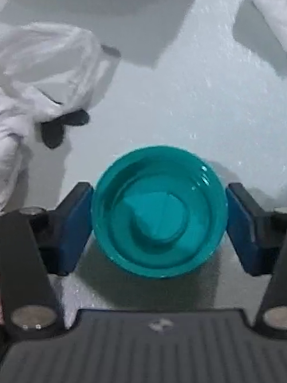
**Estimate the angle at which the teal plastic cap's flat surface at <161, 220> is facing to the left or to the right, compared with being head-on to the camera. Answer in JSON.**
{"direction": "none", "degrees": 0}

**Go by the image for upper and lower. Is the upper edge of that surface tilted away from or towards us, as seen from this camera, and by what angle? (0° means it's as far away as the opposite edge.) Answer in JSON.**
{"direction": "away", "degrees": 7}

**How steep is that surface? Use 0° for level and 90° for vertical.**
5°

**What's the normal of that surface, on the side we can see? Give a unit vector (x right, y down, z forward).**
(-0.04, -0.20, -0.98)

